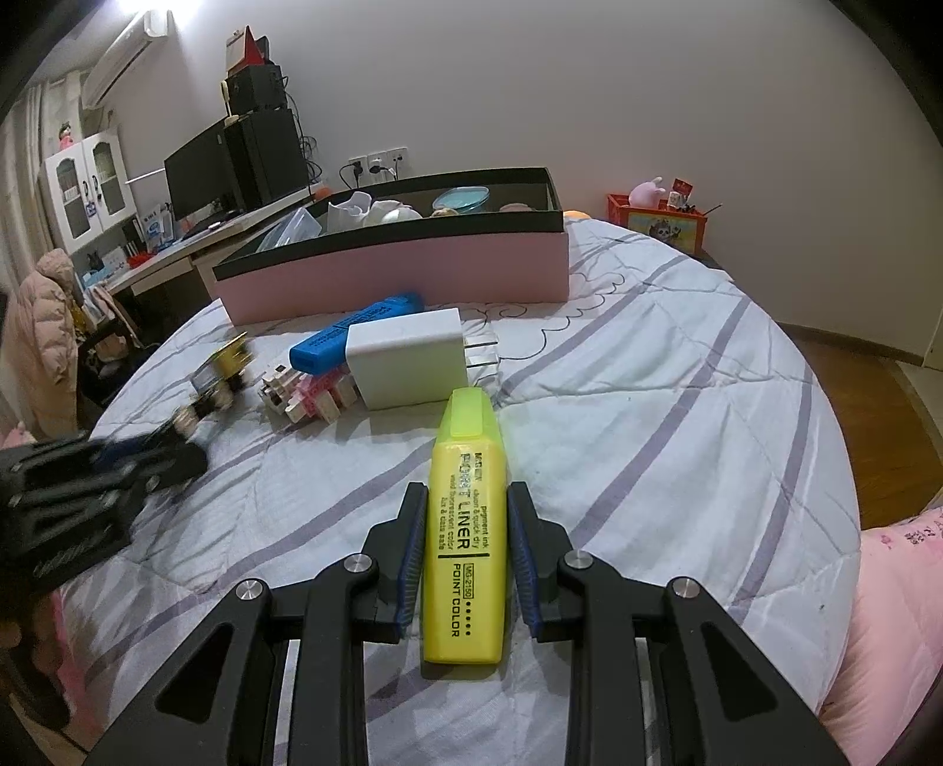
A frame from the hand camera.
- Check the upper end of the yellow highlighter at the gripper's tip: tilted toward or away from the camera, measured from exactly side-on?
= away
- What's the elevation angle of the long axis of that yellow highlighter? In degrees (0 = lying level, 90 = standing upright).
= 4°
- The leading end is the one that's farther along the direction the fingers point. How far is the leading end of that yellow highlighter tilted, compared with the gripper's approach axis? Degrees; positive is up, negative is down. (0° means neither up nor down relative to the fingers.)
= 33
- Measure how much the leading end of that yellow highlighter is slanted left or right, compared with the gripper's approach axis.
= right by 3°
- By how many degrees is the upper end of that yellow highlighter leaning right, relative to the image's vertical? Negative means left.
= 3
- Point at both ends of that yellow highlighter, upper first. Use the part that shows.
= (473, 387) and (460, 673)
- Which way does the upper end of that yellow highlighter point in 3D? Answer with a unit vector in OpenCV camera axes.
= (0.03, -0.70, 0.71)
